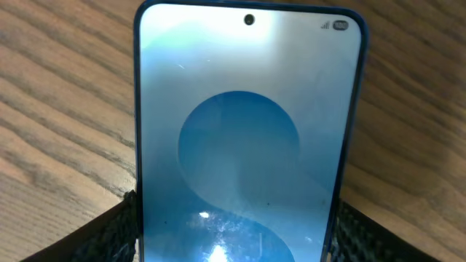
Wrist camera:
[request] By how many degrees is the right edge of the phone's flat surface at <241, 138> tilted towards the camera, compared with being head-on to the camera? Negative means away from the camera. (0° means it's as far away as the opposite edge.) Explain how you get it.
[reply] Normal (right, down, forward): x=-0.04, y=0.20, z=-0.98
Result: 1
